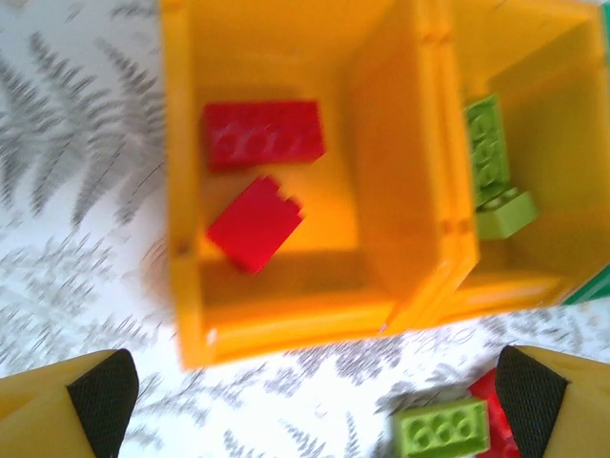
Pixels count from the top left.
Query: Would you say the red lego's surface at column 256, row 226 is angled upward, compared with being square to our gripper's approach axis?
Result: yes
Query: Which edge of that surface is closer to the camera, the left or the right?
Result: left
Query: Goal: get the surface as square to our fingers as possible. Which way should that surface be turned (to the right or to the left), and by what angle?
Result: turn it left by 24°
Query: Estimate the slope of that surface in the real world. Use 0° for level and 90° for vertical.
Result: 2°
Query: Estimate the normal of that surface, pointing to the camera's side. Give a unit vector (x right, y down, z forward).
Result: [0.33, -0.10, -0.94]
